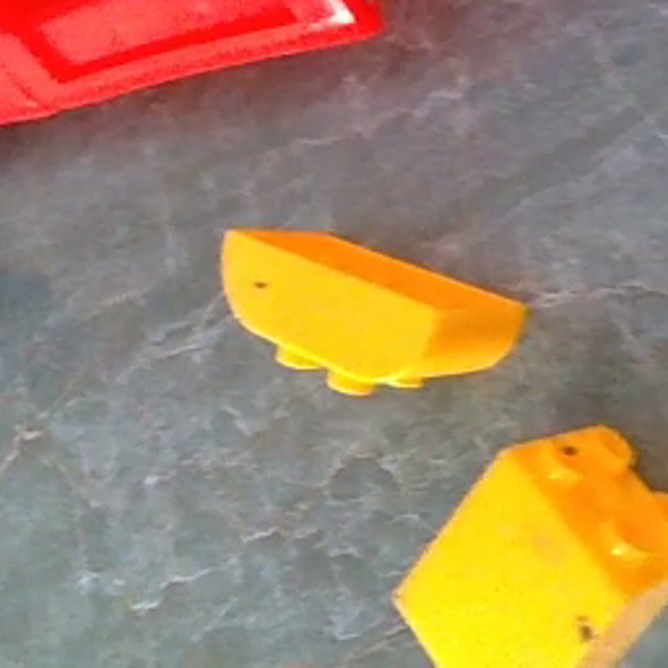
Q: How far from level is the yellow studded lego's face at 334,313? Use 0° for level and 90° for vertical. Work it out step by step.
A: Normal (right, down, forward): (-0.68, 0.00, -0.73)
Up: (-0.69, 0.03, -0.72)
Result: 2 deg
